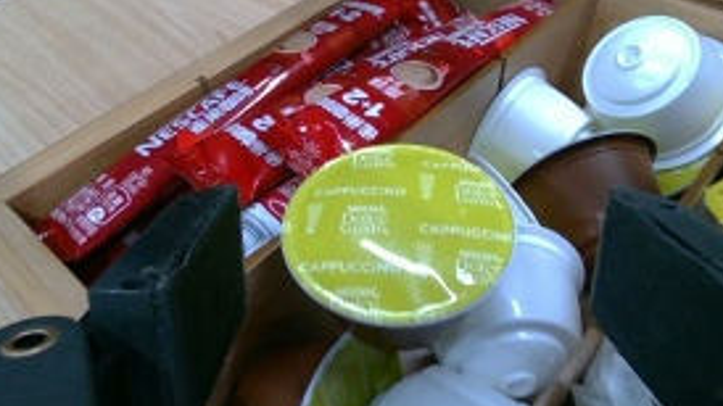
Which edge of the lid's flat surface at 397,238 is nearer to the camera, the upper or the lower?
Lower.

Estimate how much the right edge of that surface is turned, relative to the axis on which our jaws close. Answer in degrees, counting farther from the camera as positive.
-2

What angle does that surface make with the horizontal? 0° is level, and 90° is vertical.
2 degrees.

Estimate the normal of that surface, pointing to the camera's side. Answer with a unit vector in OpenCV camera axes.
[-0.04, -0.65, -0.76]

